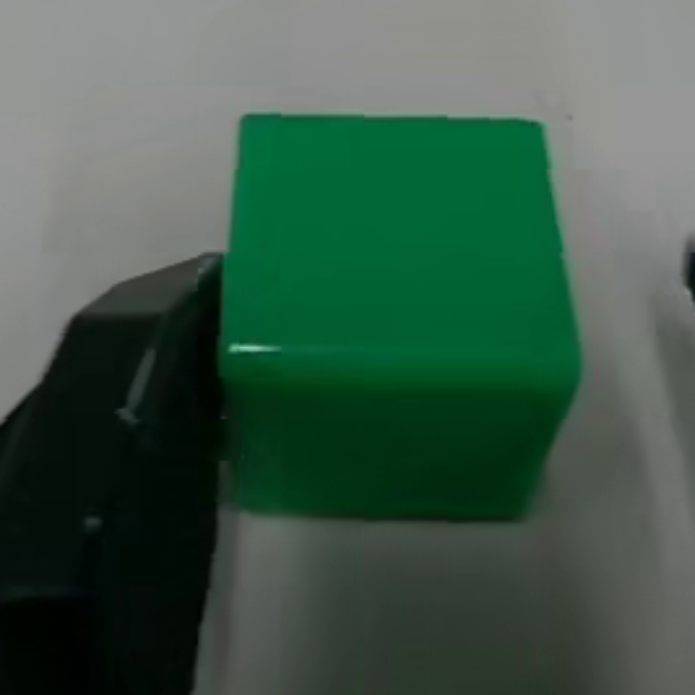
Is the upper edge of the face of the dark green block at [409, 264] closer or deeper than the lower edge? deeper
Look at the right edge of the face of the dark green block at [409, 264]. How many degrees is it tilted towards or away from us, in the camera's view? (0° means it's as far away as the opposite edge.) away by 3°
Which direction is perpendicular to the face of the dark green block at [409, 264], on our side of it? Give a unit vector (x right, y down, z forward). x=-0.01, y=-0.52, z=-0.85
